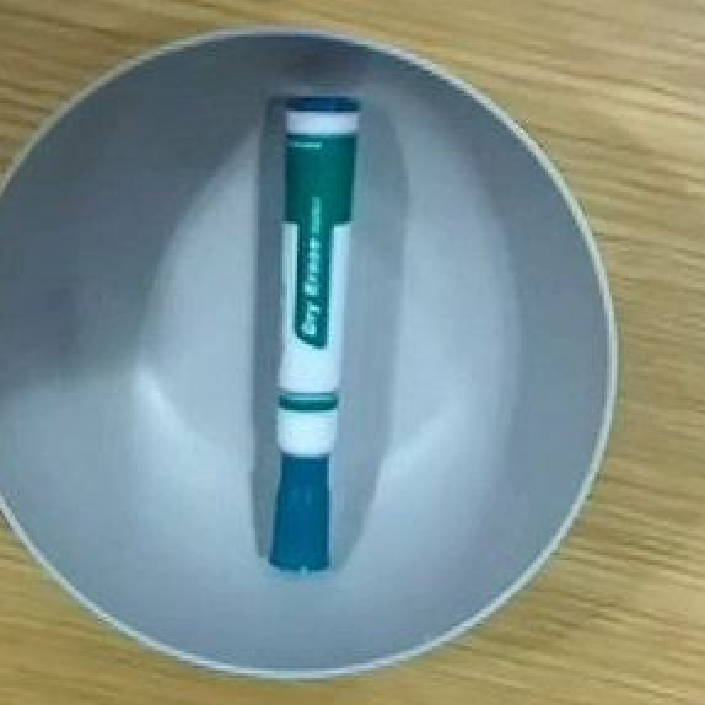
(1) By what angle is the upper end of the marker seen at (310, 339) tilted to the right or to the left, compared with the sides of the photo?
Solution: To the right by 3°
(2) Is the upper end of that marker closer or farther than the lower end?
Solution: Closer
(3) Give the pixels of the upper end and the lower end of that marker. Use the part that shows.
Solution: (322, 96) and (299, 571)
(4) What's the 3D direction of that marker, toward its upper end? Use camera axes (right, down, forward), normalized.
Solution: x=0.05, y=-0.96, z=-0.26
